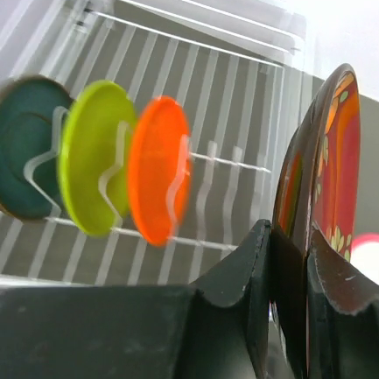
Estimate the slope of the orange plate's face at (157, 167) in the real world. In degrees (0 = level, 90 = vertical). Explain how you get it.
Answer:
Normal (right, down, forward): (0.93, 0.05, -0.35)
Up: (0.07, -0.38, -0.92)
Result: 68°
